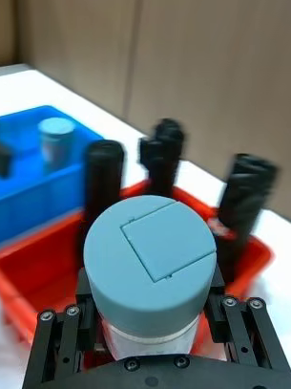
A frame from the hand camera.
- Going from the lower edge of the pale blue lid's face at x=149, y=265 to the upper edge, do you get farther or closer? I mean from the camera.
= Farther.
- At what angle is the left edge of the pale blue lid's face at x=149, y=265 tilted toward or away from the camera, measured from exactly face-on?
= 0 degrees.
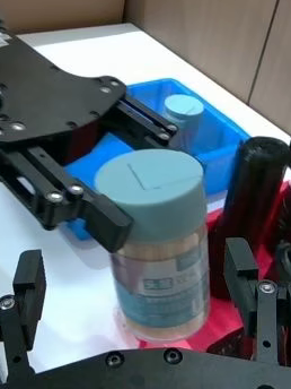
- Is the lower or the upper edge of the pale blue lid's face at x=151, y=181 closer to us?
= Lower.
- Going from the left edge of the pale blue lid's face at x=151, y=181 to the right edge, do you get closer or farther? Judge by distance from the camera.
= Closer.
